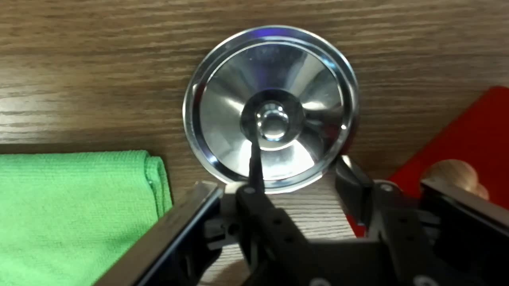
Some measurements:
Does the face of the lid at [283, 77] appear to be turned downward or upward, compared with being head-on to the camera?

down

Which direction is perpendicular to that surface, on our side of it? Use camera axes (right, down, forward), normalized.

(0.02, 0.39, -0.92)

